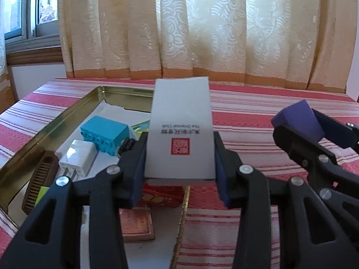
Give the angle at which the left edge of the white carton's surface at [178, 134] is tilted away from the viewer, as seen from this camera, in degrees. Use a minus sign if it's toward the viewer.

2

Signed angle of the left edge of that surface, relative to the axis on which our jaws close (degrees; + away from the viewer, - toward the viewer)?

2

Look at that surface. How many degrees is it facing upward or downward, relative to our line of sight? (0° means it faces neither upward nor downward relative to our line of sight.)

Up by 24°.

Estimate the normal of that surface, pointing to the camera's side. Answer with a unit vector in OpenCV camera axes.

x=-0.03, y=-0.42, z=-0.91

